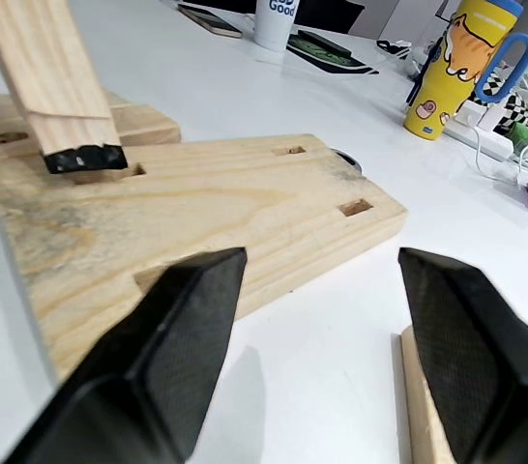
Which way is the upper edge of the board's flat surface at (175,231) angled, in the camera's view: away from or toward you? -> Away.
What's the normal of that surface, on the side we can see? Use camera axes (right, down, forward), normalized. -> x=0.18, y=-0.72, z=-0.67
